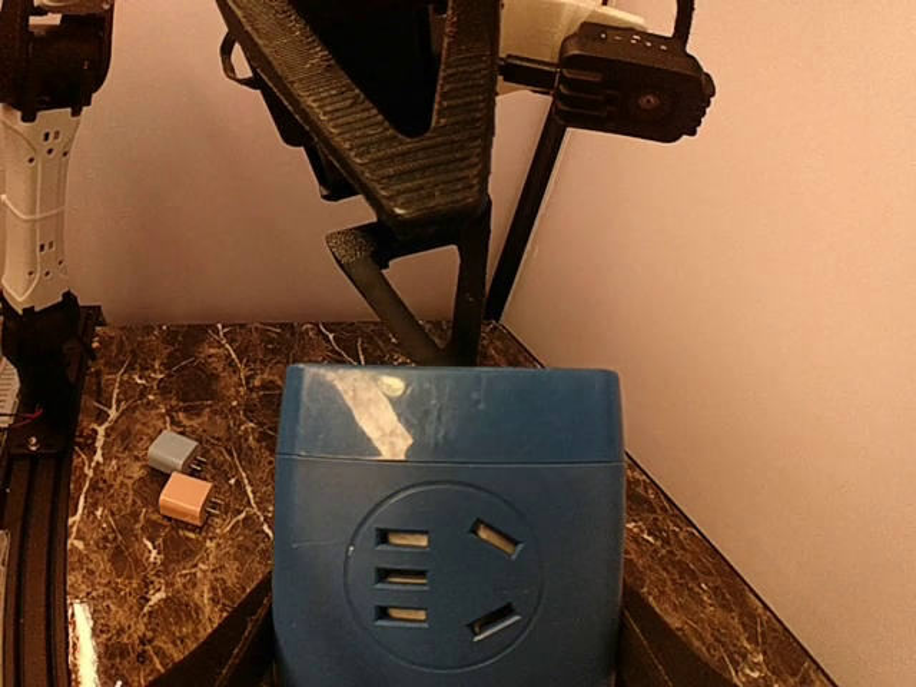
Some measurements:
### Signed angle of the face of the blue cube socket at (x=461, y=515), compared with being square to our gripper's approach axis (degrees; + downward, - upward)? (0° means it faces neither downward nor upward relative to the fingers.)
-38

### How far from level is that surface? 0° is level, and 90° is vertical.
50 deg.

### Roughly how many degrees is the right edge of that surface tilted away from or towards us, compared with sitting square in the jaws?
Towards us by 1 deg.

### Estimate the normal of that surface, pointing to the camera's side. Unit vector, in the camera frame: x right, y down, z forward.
x=0.01, y=-0.21, z=-0.98

